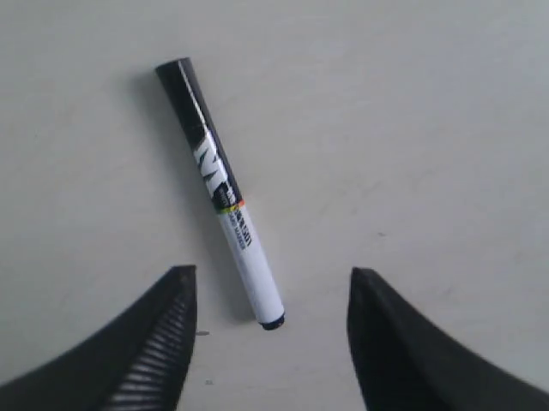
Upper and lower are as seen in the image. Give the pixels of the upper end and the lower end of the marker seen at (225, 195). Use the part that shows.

(172, 61) and (276, 328)

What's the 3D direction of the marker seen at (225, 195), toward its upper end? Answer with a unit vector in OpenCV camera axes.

(-0.33, -0.91, -0.27)

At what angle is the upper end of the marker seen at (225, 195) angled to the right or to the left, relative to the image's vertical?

21 degrees left.

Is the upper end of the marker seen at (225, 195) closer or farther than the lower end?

Closer.

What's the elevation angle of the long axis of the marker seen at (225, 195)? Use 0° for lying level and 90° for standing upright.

1 degree.

